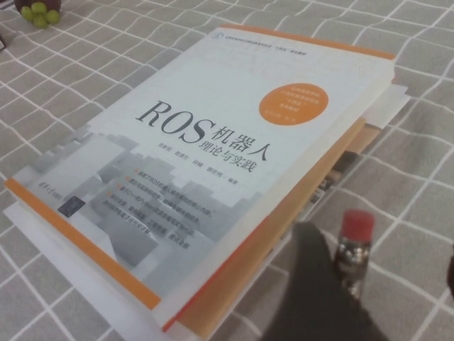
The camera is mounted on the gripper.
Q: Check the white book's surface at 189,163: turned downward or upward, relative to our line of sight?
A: Upward.
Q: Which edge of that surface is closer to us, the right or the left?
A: The right edge.
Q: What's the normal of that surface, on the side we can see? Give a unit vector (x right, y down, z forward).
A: x=-0.20, y=-0.69, z=-0.69
